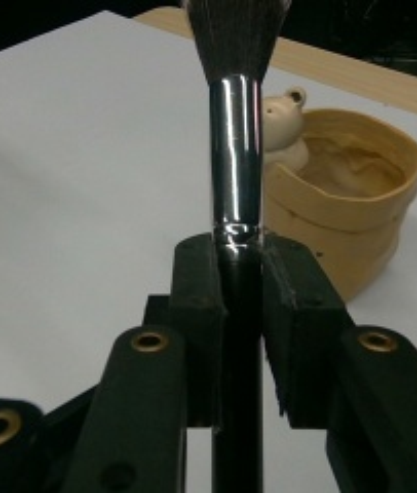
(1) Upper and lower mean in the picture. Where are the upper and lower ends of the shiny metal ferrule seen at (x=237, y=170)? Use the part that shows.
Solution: (x=235, y=75) and (x=239, y=259)
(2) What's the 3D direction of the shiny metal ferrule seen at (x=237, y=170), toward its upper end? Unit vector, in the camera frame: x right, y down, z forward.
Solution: [-0.02, -1.00, 0.08]
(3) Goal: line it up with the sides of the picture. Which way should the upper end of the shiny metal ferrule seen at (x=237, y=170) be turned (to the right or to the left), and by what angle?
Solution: Turn it 1° to the right.
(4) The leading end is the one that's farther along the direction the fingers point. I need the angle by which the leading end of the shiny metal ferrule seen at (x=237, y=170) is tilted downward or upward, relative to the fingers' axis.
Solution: 67° upward.
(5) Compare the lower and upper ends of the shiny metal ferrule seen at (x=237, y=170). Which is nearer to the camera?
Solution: The lower end.
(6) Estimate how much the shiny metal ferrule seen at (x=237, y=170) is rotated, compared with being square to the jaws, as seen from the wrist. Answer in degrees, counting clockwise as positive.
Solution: -1
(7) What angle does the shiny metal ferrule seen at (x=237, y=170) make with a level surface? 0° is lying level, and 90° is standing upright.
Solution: 38°.
